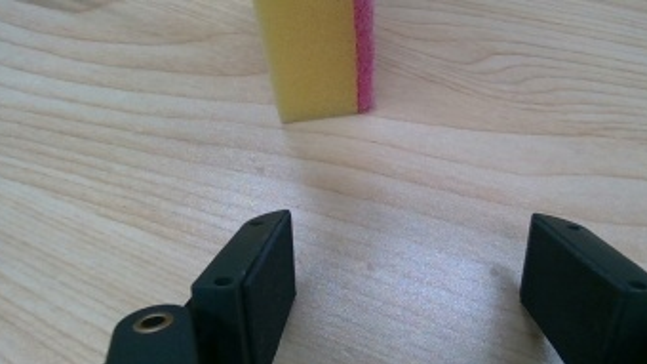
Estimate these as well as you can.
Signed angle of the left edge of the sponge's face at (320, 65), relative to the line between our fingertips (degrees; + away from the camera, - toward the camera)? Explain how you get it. Normal (right, down, forward): x=0.08, y=0.82, z=-0.56
Line between the fingertips: x=0.99, y=0.00, z=-0.12
Result: -8
